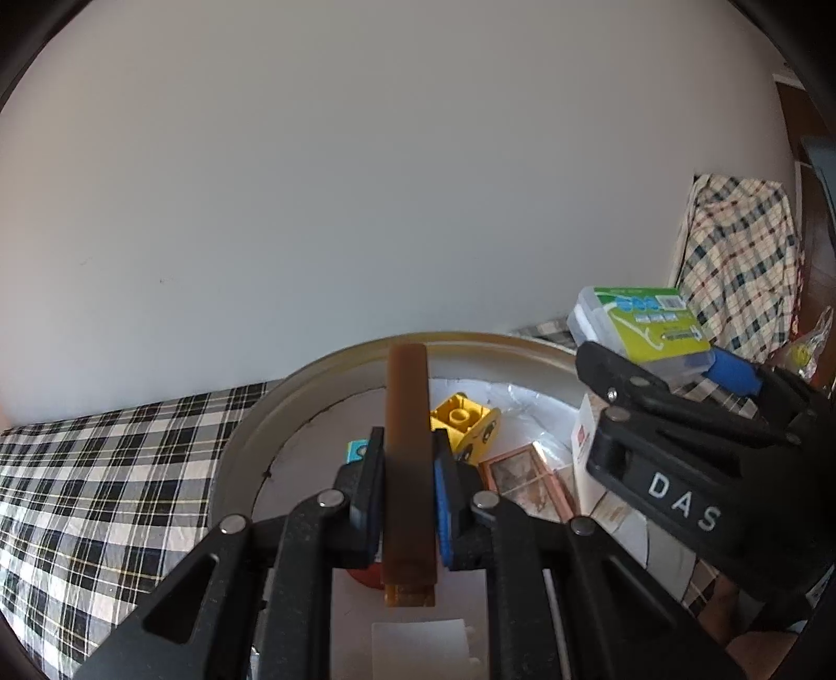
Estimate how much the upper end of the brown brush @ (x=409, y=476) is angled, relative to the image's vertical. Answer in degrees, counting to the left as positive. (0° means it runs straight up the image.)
1
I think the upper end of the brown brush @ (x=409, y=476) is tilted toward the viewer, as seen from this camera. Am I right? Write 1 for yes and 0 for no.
0
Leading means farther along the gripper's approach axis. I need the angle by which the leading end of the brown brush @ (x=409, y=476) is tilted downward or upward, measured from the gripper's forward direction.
36° upward
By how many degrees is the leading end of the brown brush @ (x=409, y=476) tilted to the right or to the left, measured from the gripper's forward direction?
1° to the left
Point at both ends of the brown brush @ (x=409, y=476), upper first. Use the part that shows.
(x=405, y=342) and (x=412, y=607)
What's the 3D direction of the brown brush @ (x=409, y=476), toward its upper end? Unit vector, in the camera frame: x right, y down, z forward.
(-0.04, -0.75, 0.66)
